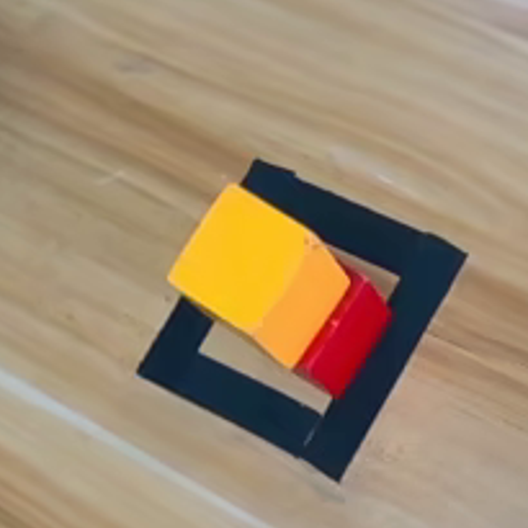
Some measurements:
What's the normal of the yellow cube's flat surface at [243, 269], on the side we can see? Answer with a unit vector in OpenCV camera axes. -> (-0.34, -0.36, -0.87)
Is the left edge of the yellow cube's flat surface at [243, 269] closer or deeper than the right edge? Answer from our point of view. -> Deeper.
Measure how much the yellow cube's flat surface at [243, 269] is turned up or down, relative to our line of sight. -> 22 deg up.
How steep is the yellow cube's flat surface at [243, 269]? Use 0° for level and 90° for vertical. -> 0 deg.
